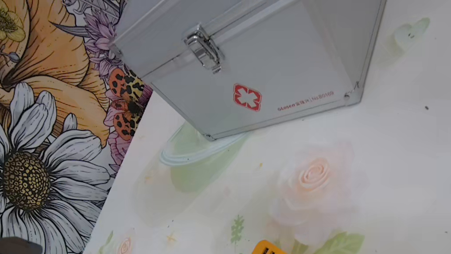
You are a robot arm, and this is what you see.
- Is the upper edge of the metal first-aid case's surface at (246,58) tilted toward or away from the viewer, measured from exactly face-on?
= toward the viewer
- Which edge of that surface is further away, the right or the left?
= the left edge
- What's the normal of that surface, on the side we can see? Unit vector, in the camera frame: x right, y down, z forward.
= (-0.33, 0.78, -0.53)
